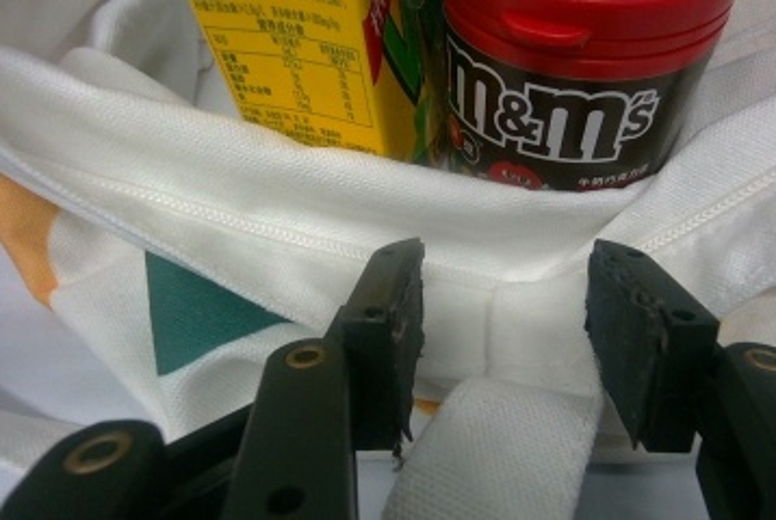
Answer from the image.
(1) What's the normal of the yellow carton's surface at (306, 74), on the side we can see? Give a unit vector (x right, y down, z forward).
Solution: [-0.35, 0.74, -0.57]
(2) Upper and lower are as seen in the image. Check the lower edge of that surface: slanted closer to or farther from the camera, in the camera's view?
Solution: farther from the camera
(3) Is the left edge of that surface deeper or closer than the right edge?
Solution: deeper
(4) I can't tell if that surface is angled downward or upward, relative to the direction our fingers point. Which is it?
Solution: downward
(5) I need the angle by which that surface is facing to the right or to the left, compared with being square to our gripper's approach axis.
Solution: to the left by 18 degrees
